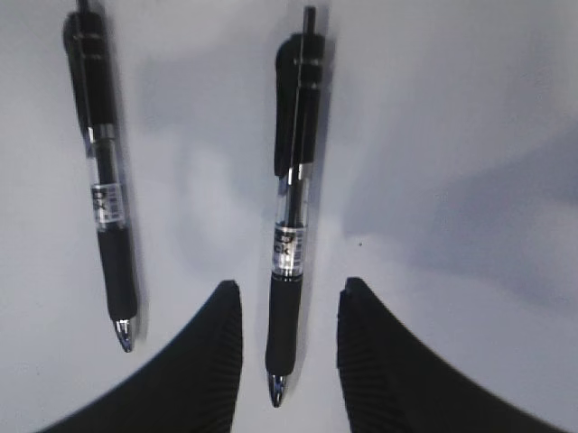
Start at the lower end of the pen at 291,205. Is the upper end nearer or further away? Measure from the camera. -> Nearer
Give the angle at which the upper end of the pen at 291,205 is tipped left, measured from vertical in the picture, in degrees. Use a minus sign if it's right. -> -4
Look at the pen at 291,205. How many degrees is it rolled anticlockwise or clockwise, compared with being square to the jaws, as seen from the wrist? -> Clockwise by 4°
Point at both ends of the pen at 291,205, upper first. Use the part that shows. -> 305,6 and 277,407
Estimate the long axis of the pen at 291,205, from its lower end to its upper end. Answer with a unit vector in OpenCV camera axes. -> [0.07, -0.97, -0.22]
